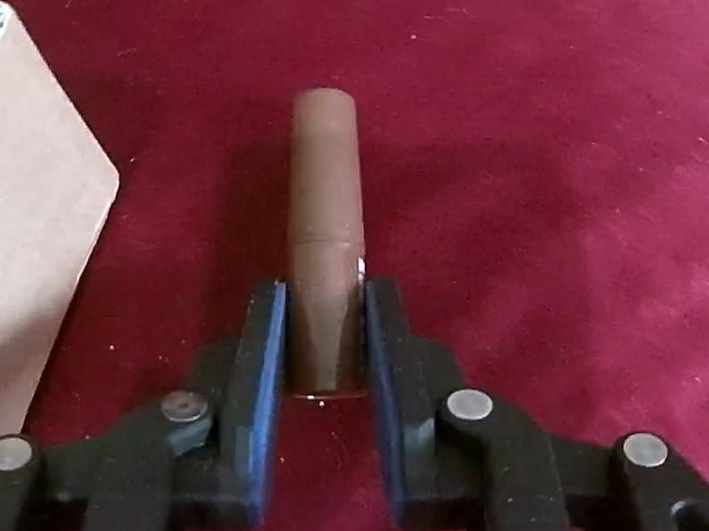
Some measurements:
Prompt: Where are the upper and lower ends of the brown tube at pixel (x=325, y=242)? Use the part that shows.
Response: (x=323, y=88) and (x=327, y=395)

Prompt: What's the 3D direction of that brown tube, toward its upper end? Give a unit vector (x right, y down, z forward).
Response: (-0.03, -0.92, 0.40)

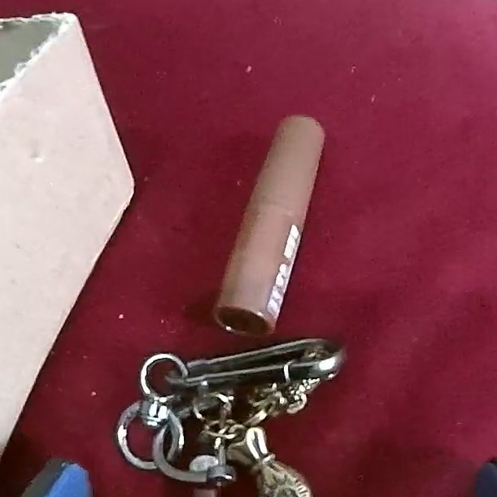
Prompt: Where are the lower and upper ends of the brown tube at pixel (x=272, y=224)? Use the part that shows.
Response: (x=241, y=334) and (x=305, y=116)

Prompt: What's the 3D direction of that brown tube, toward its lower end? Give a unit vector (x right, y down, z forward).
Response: (-0.25, 0.81, -0.52)

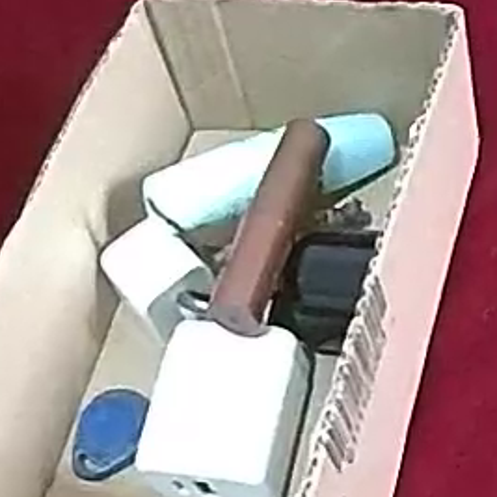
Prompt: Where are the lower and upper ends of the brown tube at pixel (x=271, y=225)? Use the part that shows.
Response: (x=229, y=328) and (x=316, y=122)

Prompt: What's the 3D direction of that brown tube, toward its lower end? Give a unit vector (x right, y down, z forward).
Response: (-0.35, 0.81, -0.47)

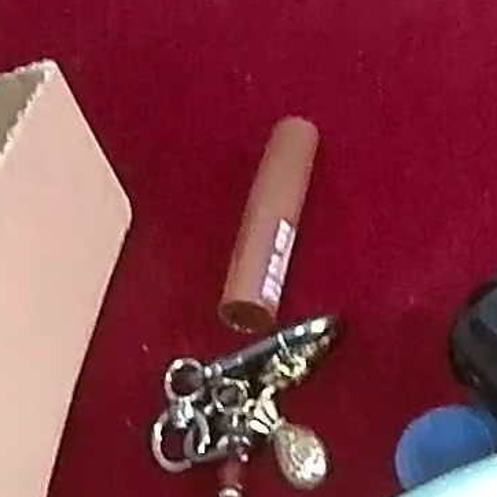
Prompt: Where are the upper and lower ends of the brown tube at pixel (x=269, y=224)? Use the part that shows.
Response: (x=302, y=117) and (x=240, y=332)

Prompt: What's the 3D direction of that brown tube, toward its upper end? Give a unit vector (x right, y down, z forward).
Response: (0.21, -0.78, 0.59)

